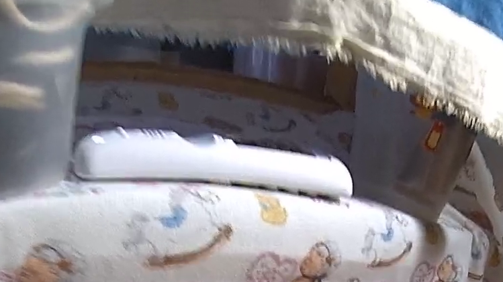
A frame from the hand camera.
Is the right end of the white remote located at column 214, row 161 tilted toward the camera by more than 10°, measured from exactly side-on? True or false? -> false
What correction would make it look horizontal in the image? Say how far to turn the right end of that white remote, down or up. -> turn it up by 7°
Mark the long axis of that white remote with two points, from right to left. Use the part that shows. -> column 353, row 187 and column 73, row 153
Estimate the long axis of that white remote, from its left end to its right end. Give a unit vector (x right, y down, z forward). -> x=0.92, y=0.15, z=0.37
